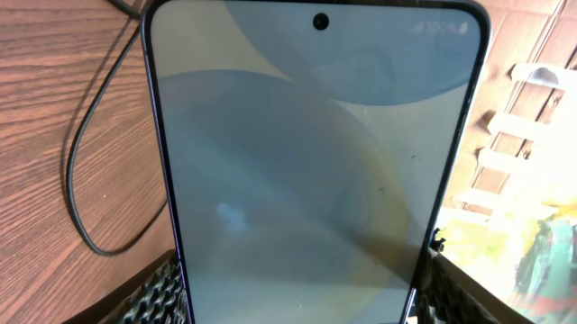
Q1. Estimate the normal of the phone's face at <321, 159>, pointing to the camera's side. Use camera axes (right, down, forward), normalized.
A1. [-0.03, 0.40, -0.92]

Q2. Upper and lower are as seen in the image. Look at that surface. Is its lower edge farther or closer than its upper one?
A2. farther

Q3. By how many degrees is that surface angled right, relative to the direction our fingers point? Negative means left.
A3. -1

